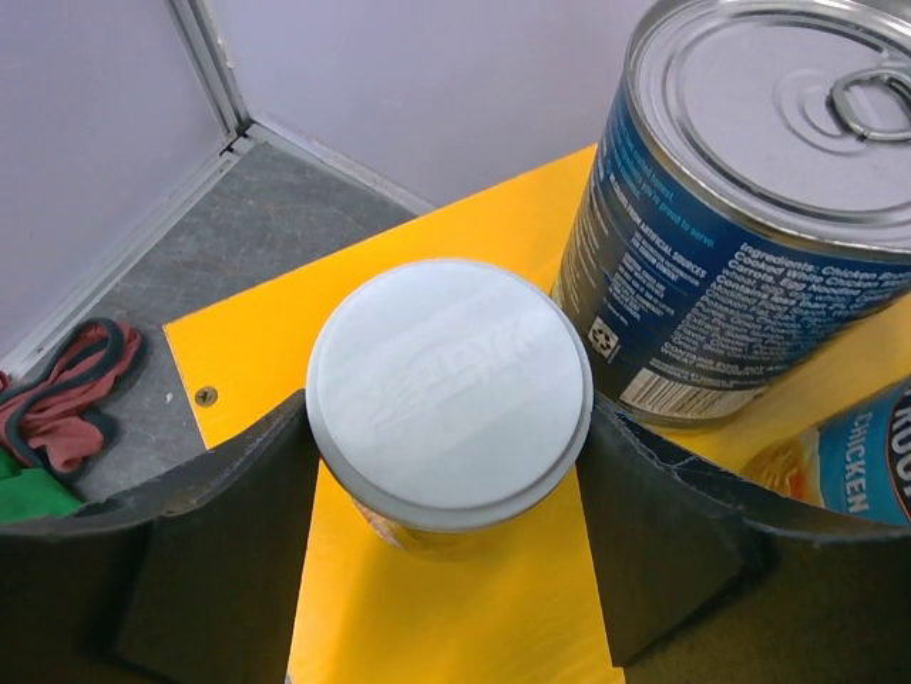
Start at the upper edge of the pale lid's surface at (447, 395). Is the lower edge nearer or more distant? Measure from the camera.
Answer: Nearer.
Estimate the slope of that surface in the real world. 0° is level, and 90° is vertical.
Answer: 6 degrees.
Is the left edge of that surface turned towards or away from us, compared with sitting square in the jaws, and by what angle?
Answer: Towards by 2 degrees.
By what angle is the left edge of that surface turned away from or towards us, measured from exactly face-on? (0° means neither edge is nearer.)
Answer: Towards by 1 degree.
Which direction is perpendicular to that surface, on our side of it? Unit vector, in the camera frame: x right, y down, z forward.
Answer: (0.04, -0.35, -0.94)
